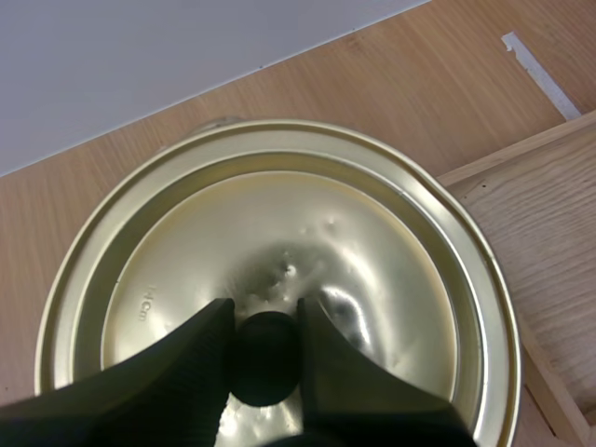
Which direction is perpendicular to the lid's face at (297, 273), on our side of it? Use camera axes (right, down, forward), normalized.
[-0.07, -0.13, -0.99]
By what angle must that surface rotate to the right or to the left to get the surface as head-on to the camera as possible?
Turn it 4° right.
